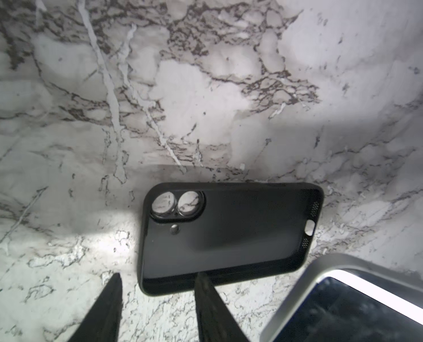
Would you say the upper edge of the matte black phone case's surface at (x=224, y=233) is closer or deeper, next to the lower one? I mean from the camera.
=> closer
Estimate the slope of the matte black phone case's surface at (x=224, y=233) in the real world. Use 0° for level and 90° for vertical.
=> 2°
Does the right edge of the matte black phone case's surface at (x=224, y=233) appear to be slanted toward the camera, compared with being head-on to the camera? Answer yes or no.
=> no
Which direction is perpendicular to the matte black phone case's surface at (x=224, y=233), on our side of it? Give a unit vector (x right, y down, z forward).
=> x=0.50, y=0.25, z=-0.83
